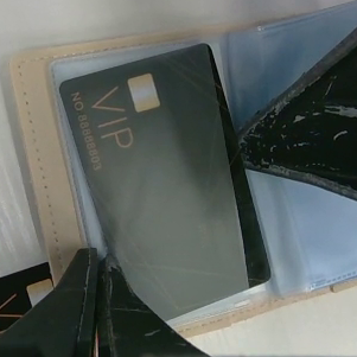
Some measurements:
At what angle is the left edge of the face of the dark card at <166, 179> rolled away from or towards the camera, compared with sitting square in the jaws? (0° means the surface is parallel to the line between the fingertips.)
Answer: Towards the camera by 10°
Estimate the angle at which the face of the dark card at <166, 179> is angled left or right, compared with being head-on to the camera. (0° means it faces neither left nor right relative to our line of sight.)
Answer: Right by 18°
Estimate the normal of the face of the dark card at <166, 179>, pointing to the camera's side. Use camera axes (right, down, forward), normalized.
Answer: [0.33, 0.00, -0.94]
